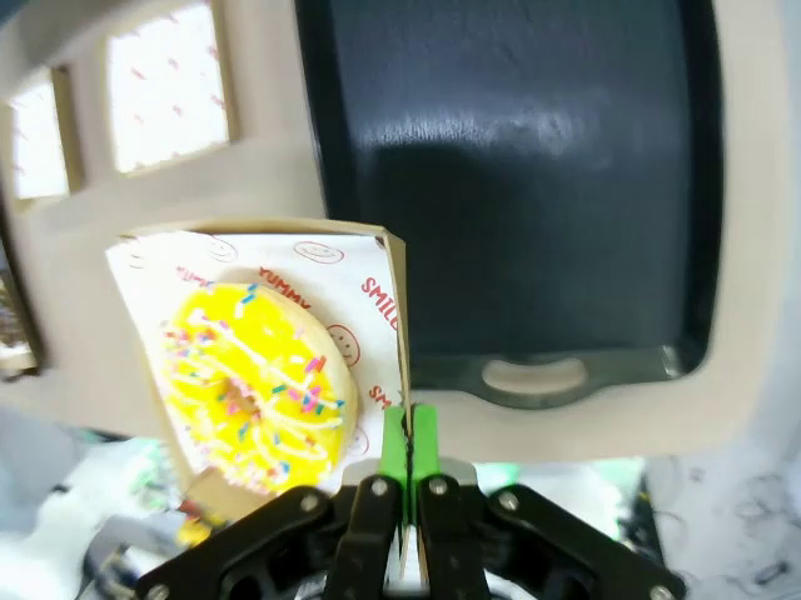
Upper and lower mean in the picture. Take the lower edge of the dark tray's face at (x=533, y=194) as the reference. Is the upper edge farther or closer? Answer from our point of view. closer
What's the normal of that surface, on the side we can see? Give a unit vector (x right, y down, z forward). (-0.19, 0.39, -0.90)
